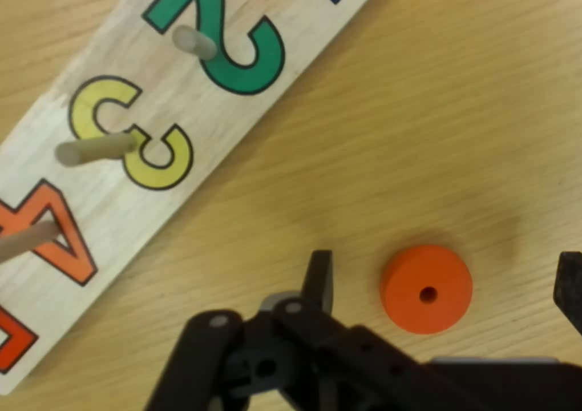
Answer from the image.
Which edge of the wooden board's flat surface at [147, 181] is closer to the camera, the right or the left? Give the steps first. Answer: Normal (right, down, forward): x=-0.07, y=0.24, z=-0.97
Result: right
